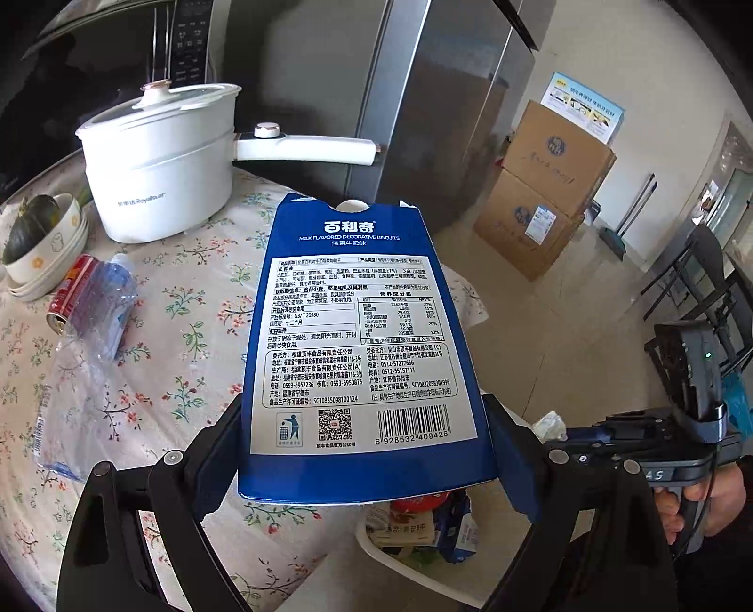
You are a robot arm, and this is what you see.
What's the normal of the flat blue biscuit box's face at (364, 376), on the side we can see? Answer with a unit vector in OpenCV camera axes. x=0.10, y=-0.60, z=-0.79
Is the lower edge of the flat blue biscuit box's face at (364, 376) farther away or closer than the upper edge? Closer.
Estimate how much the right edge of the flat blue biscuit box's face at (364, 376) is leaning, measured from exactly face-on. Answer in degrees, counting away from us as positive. 4
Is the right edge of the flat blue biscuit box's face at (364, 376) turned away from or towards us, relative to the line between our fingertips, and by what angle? Away from us by 4 deg.
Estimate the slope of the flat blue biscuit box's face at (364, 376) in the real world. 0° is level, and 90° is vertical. 9 deg.
